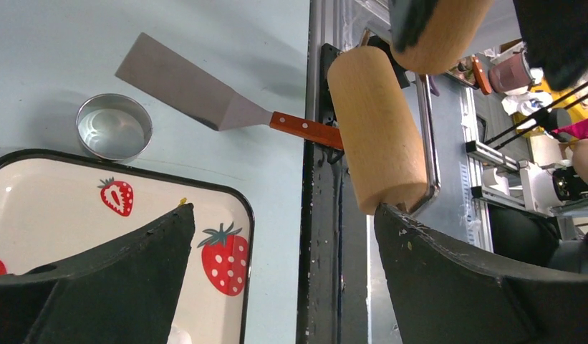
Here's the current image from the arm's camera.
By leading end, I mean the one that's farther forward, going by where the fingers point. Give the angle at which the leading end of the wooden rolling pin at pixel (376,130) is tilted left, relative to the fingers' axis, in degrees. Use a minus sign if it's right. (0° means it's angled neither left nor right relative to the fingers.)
6
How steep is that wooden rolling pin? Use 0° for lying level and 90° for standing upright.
14 degrees
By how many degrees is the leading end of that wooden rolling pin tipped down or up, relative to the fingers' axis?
Up by 12 degrees
